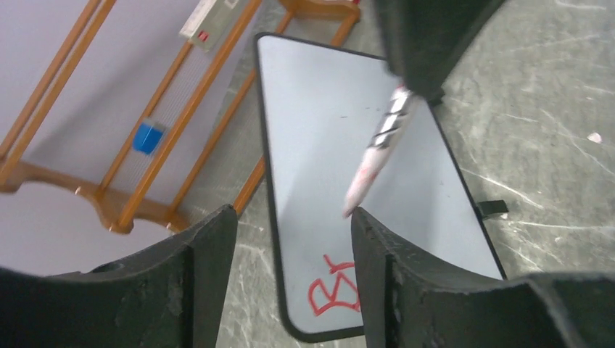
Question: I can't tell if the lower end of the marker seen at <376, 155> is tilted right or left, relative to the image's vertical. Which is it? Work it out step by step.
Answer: Ends: lower <342, 217>; upper <411, 90>
Result: left

